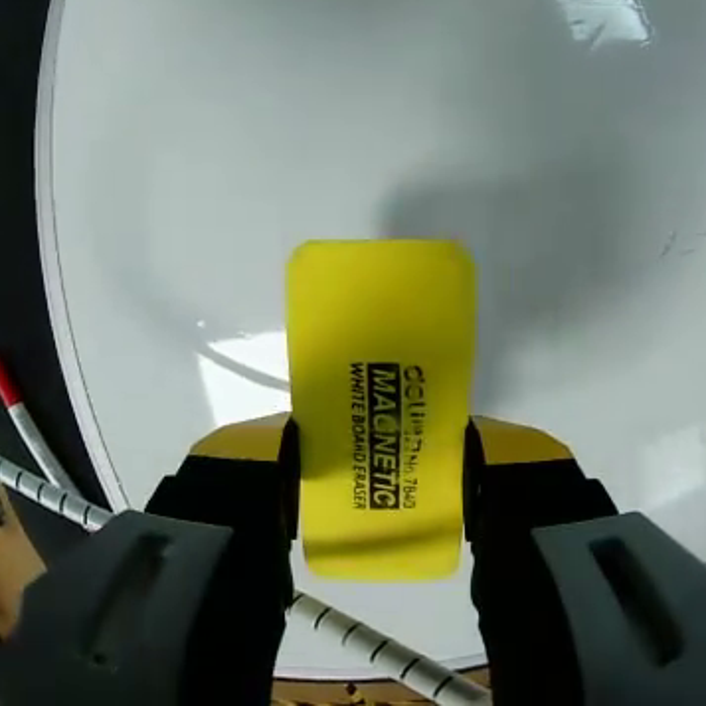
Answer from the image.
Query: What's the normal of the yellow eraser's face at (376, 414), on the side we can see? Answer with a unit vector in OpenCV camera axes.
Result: x=-0.09, y=0.19, z=-0.98
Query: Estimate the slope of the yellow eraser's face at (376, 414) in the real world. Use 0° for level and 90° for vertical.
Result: 3 degrees.
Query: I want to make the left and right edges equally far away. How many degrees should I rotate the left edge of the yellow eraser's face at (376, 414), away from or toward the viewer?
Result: Turn it toward the viewer by 2 degrees.
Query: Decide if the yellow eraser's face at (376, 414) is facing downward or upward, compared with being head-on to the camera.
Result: Downward.
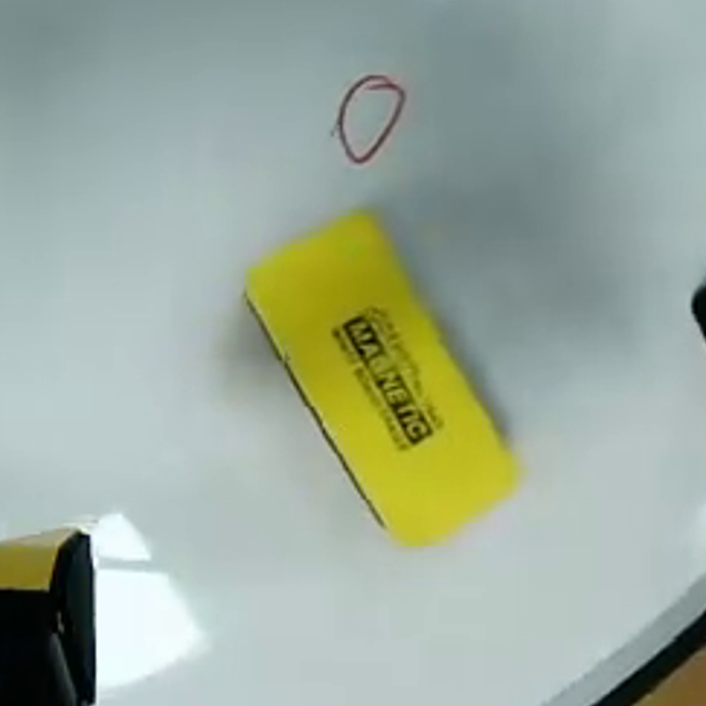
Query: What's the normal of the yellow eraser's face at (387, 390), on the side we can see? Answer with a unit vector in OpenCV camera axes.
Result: x=0.12, y=-0.03, z=-0.99
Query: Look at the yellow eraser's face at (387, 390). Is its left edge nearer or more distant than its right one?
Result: Nearer.
